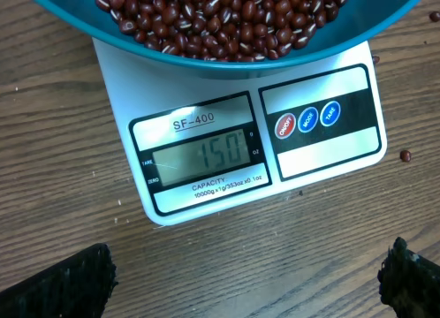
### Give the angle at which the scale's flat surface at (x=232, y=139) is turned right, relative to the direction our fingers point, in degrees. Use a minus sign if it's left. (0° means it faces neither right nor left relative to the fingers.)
10

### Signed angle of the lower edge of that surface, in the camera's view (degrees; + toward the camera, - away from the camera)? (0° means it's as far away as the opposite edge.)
-2

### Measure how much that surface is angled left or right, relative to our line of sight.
5 degrees right

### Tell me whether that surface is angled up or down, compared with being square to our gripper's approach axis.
Up

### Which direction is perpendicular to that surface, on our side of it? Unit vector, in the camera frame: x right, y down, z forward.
x=0.04, y=0.10, z=-0.99

